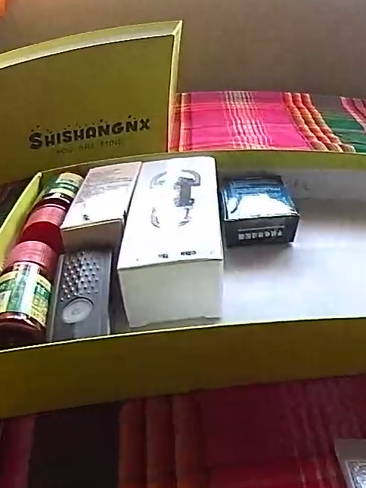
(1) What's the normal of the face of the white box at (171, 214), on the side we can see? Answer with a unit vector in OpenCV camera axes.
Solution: [-0.05, -0.84, -0.54]
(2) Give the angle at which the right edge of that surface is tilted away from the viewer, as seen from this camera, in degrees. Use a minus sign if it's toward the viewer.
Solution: -6
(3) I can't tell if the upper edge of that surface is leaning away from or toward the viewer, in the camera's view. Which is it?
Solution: Away from the viewer.
